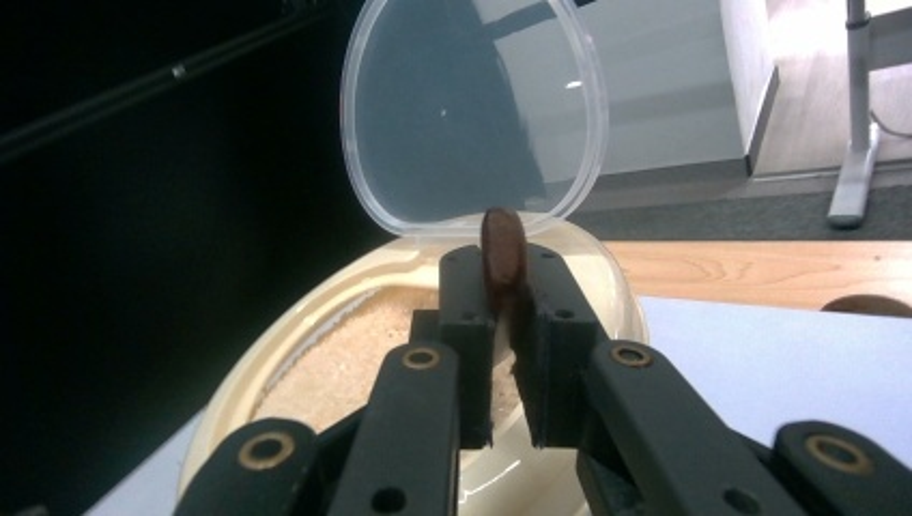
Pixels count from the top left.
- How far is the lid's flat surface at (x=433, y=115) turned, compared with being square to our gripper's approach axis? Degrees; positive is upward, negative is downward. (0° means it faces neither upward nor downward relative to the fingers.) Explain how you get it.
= Normal (right, down, forward): x=-0.69, y=0.26, z=-0.68
Fingers: x=-0.01, y=-0.31, z=0.95
Result: -3
